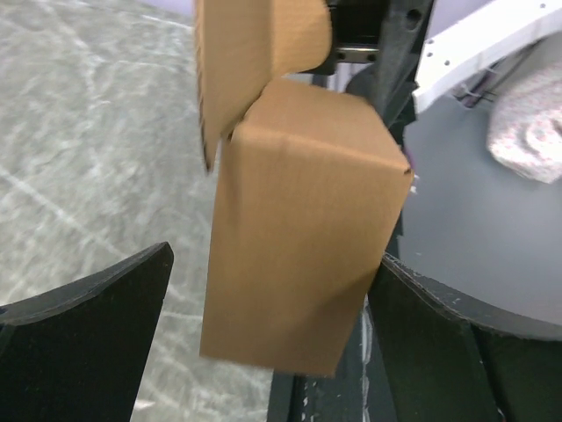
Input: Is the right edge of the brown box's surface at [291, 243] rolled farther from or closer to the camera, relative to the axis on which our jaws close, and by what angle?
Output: 2 degrees closer to the camera
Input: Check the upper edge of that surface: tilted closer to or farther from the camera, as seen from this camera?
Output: closer to the camera
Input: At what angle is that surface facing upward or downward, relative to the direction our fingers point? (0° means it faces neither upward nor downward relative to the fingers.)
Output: 22 degrees upward
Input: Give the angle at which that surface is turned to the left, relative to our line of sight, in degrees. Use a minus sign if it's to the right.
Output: 1
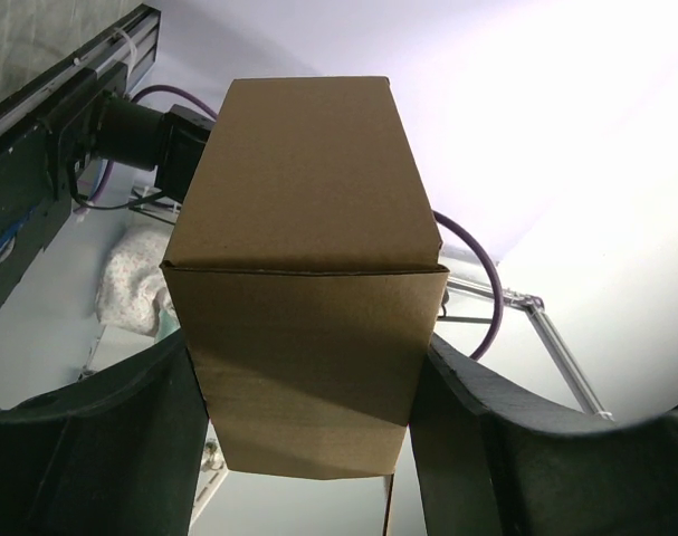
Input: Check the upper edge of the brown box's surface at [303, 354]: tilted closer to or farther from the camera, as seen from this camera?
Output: closer to the camera
